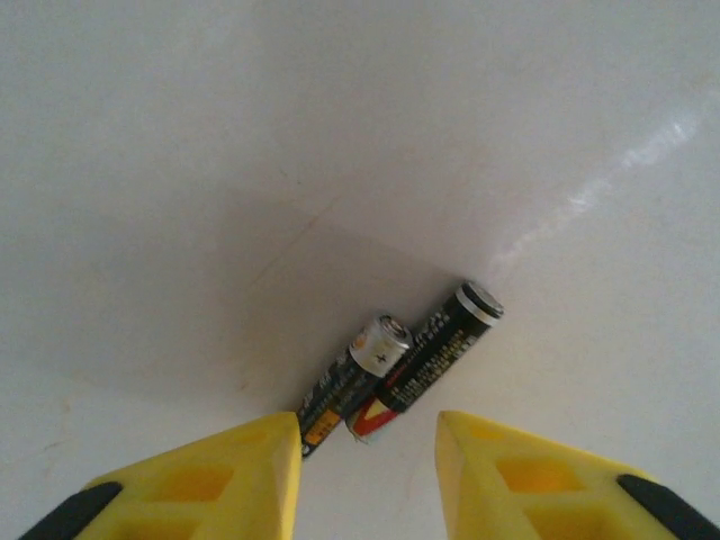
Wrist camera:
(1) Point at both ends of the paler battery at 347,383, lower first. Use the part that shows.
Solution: 293,447 and 398,322
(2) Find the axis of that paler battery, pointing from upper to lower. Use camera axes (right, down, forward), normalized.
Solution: [-0.58, 0.76, 0.30]
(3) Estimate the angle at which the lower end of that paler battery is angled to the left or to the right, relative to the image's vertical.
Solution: To the left by 40°
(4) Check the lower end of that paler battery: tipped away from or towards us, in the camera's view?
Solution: Away from us
